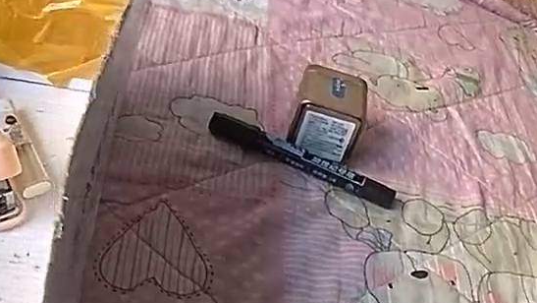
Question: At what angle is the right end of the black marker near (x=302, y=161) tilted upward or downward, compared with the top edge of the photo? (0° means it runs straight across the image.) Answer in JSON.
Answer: {"direction": "down", "degrees": 23}

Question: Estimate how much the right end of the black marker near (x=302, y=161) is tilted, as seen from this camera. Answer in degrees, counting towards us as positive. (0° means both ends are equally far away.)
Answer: 0

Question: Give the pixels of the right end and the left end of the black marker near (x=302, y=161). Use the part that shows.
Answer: (x=396, y=202) and (x=208, y=121)

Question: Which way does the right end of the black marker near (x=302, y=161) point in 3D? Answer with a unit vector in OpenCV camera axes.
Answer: x=0.92, y=0.40, z=-0.05

